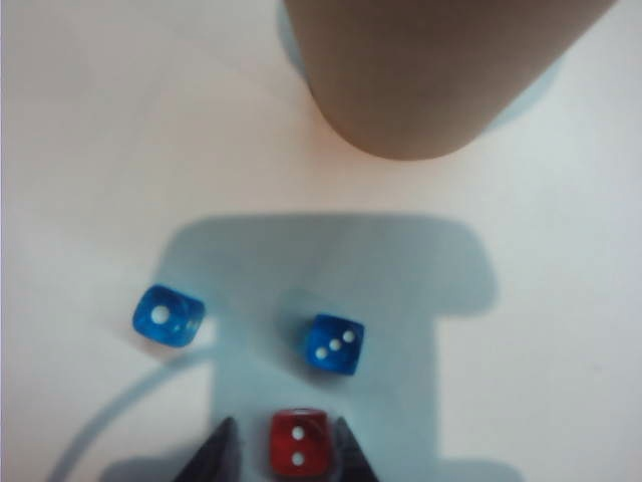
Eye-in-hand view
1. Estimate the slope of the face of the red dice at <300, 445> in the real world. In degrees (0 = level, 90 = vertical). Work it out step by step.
Normal (right, down, forward): [-0.09, -0.10, -0.99]
Up: [-0.03, -0.20, -0.98]
Result: 7°
